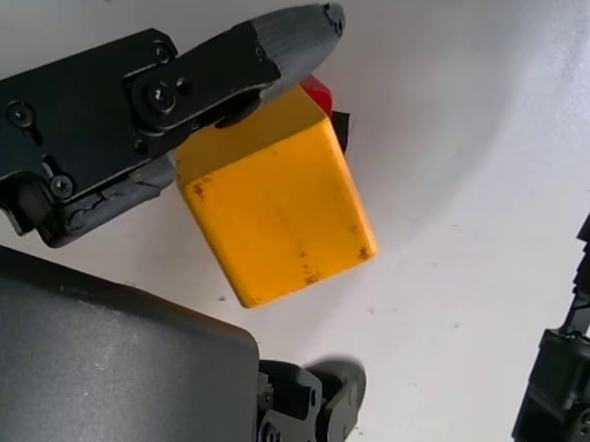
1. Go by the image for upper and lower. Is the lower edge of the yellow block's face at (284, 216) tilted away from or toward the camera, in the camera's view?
away from the camera
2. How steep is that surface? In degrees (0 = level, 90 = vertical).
2 deg
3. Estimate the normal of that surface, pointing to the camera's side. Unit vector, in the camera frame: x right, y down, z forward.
(0.20, 0.46, -0.86)
